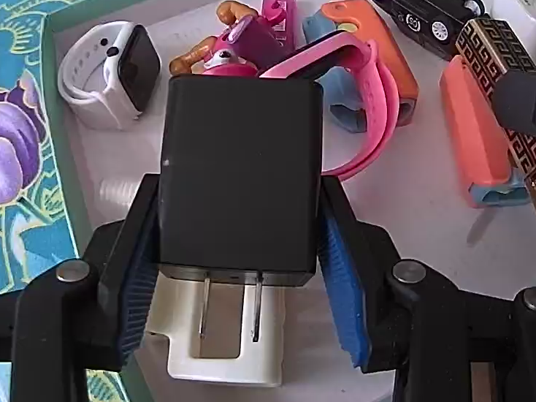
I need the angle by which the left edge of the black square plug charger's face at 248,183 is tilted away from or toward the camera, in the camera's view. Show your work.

Normal (right, down, forward): x=0.06, y=-0.25, z=-0.97
Result: 1° toward the camera.

